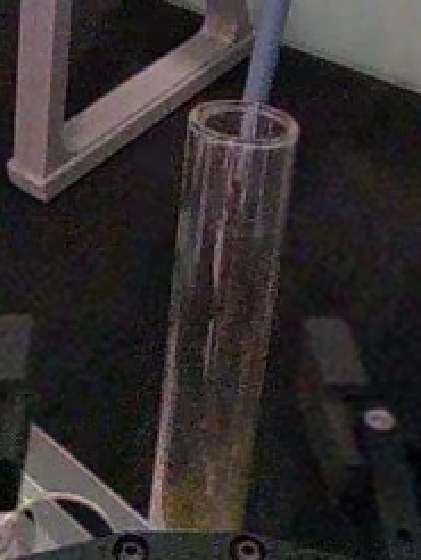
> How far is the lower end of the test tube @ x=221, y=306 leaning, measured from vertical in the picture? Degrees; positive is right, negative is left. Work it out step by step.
Ends: lower x=194, y=533; upper x=245, y=102
Result: -7
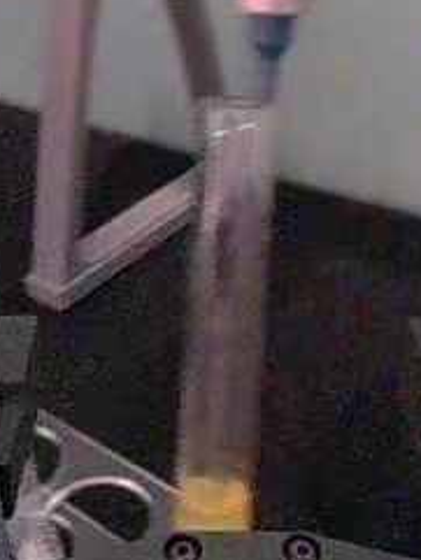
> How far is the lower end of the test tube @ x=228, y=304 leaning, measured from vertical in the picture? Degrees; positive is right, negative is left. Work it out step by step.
Ends: lower x=212, y=531; upper x=242, y=101
Result: -4
